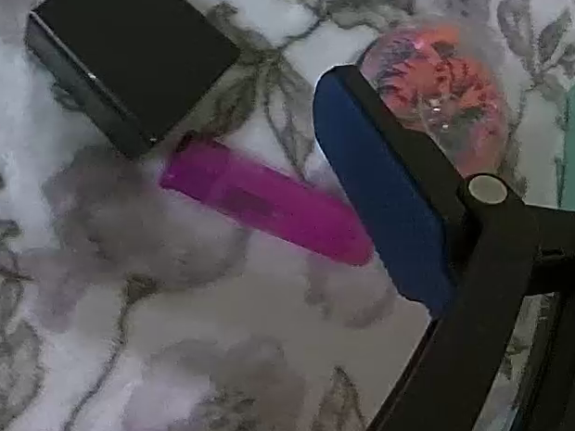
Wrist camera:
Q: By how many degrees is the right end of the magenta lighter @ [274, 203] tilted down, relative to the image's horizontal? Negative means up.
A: 25
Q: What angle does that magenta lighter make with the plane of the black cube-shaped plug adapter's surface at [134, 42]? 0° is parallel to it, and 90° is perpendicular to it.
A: 7 degrees
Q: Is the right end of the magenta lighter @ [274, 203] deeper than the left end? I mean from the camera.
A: yep
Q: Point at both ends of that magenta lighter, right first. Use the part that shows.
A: [377, 248] and [172, 152]
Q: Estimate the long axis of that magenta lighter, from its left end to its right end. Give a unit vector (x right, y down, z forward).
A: [0.79, 0.40, 0.47]
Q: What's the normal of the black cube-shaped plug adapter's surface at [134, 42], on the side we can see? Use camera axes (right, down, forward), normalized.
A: [0.42, -0.07, -0.90]
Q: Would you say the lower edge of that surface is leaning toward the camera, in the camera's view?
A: yep
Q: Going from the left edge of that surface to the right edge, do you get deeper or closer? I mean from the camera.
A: deeper
